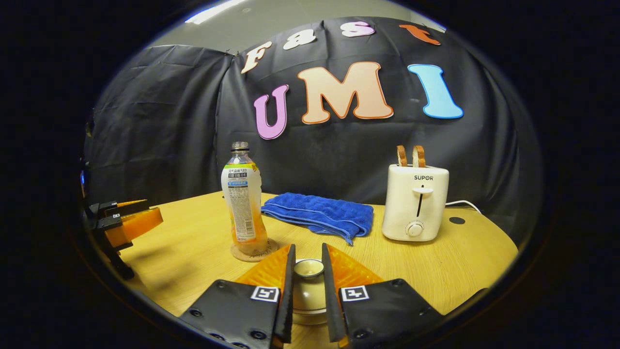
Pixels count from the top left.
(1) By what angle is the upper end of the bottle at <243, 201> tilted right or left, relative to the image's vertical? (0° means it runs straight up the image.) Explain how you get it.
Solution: Ends: upper <239, 141>; lower <257, 261>
Result: Left by 8 degrees
